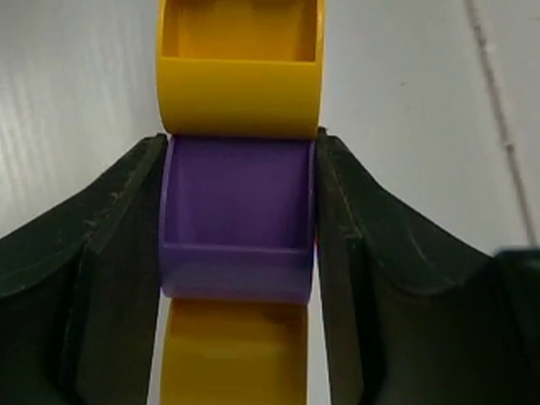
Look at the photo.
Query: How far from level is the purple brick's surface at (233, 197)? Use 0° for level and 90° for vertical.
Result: 20 degrees
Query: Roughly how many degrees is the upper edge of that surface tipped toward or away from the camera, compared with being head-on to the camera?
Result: Toward the camera by 6 degrees
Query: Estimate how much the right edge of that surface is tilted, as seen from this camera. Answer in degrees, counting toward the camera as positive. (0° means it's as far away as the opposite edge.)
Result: 3
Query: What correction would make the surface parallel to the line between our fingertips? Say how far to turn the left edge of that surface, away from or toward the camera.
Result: 0 degrees
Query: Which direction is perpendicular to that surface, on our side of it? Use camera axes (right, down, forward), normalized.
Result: x=0.01, y=0.12, z=-0.99
